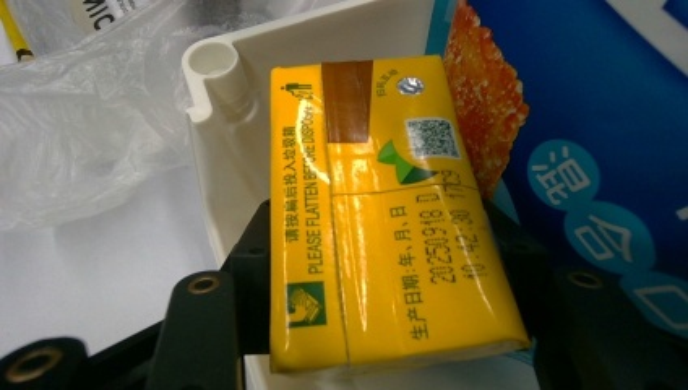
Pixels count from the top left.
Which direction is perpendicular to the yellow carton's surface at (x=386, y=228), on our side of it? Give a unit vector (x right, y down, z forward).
x=-0.07, y=-0.42, z=-0.91
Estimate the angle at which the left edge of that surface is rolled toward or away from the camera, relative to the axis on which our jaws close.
Away by 5°
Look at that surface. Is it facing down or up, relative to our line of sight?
Up
